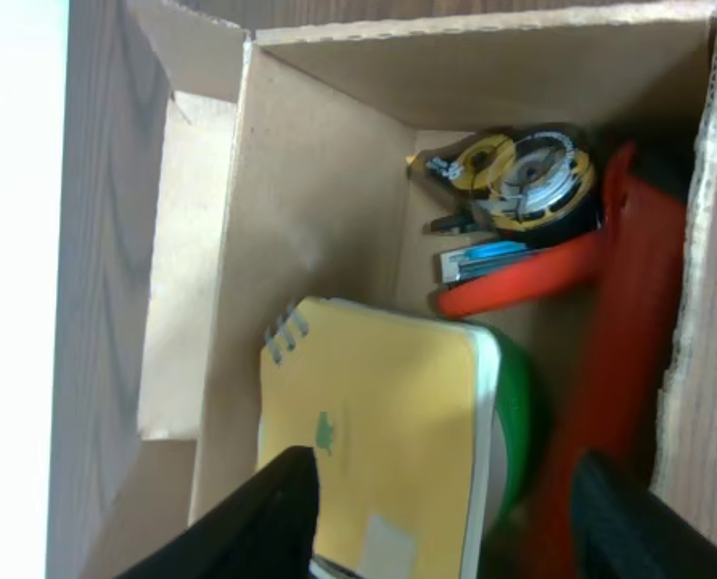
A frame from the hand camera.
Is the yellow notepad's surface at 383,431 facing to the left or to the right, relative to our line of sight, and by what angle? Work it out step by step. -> Normal (right, down, forward): [-0.66, 0.08, -0.75]
Result: left by 40 degrees
